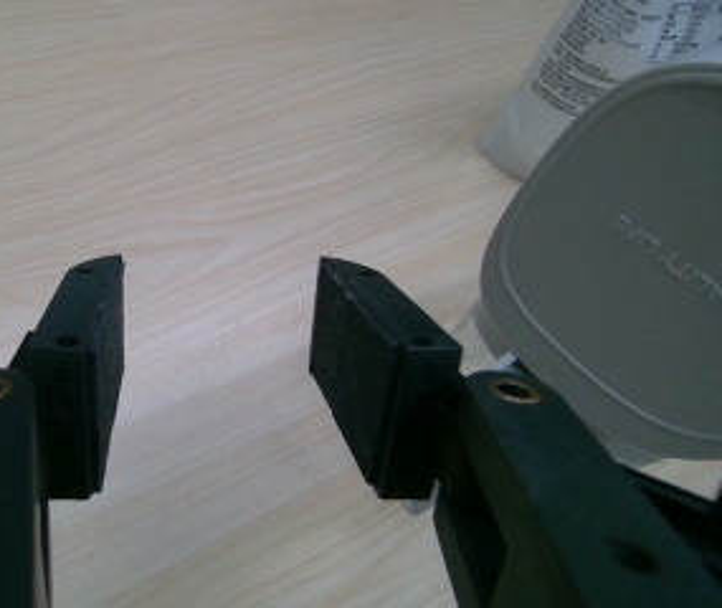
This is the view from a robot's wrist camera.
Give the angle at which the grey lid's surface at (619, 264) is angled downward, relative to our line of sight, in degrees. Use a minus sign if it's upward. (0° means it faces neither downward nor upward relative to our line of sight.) 21
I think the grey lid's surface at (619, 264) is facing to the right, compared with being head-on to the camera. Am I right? no
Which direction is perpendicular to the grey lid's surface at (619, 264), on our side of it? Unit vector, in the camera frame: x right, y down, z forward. (-0.73, 0.35, -0.59)
